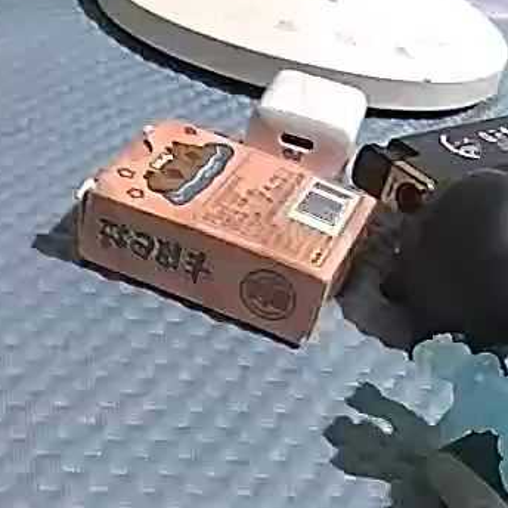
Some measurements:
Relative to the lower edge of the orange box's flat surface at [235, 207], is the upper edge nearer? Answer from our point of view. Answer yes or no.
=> No.
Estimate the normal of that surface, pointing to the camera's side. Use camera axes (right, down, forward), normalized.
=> (0.20, -0.78, -0.59)
